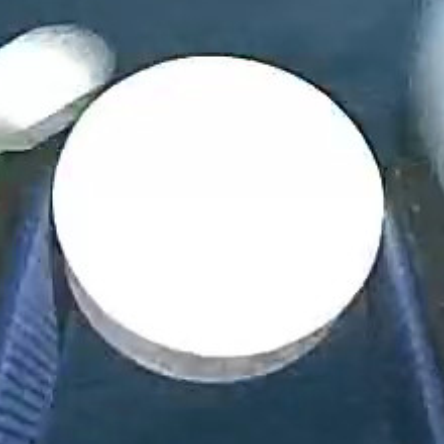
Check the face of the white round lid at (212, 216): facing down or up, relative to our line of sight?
up
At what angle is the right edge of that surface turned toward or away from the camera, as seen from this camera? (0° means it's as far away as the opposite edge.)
5° away from the camera
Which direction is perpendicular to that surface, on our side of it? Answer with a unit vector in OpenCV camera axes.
x=0.09, y=-0.41, z=-0.91
